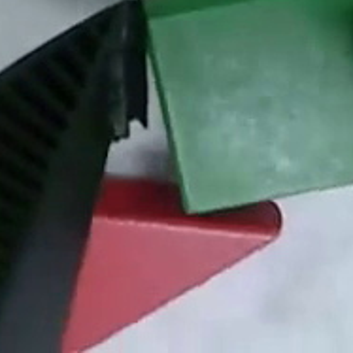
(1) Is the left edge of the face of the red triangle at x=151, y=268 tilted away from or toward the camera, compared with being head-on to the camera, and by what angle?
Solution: 0 deg
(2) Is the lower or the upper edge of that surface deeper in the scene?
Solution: lower
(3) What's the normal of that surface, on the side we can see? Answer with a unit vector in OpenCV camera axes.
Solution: (0.02, 0.65, -0.76)
